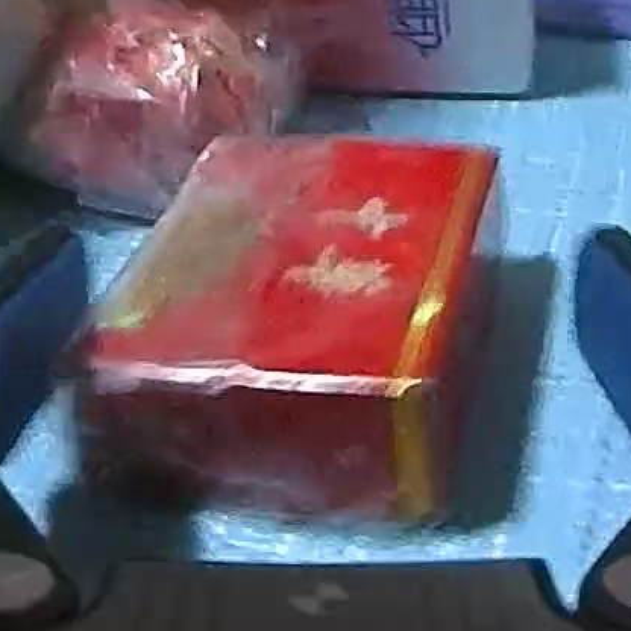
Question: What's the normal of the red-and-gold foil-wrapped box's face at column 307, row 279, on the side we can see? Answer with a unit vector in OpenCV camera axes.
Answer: x=-0.13, y=-0.73, z=-0.67

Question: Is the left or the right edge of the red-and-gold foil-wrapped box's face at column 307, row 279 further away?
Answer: left

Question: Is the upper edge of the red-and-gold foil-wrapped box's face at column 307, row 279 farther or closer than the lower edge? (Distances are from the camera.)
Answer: farther

